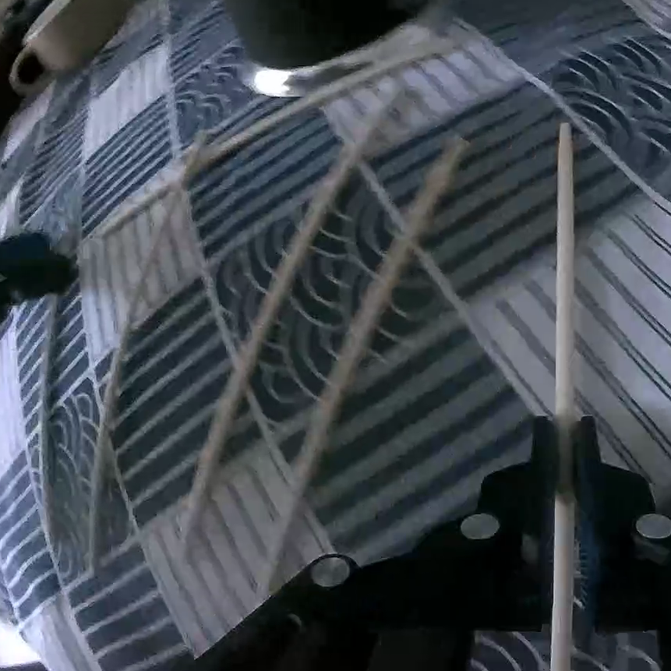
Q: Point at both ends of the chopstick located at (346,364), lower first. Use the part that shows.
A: (263,599) and (462,139)
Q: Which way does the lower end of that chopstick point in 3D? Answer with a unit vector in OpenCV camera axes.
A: [-0.43, 0.89, -0.13]
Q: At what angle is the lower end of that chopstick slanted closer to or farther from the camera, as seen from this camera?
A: Closer by 7°.
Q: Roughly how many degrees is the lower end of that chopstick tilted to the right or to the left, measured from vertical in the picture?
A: Left by 23°.
